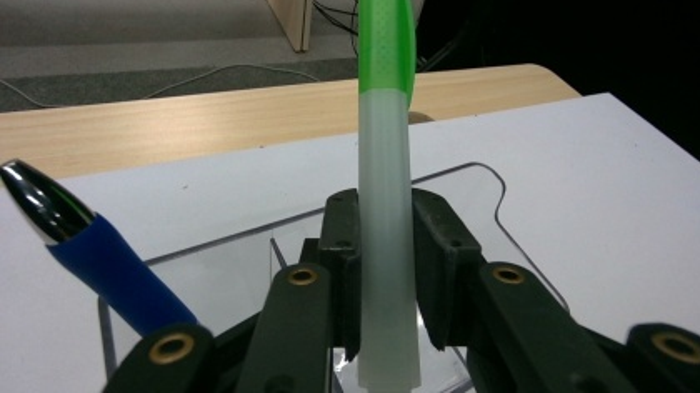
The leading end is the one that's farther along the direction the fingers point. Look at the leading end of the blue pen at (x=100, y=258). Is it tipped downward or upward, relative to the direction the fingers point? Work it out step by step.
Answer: Ends: right (x=181, y=336); left (x=3, y=165)
Axis, left to right (right, down, forward): x=0.31, y=0.77, z=0.56
Fingers: x=0.01, y=-0.31, z=0.95
Result: Down.
